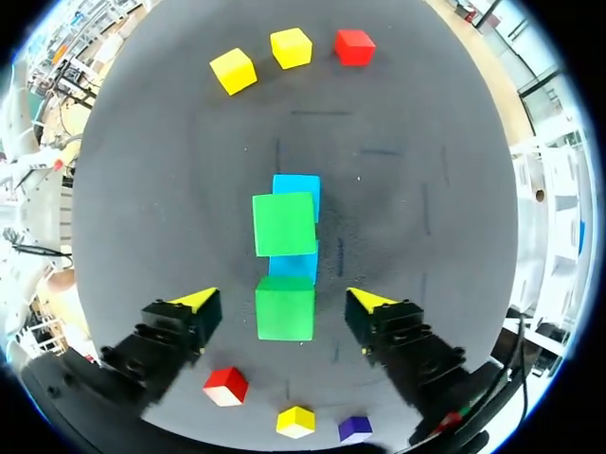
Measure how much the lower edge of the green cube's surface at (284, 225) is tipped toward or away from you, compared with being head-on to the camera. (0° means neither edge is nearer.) away by 2°
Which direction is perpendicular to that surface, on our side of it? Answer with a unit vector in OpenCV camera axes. x=0.00, y=0.04, z=-1.00
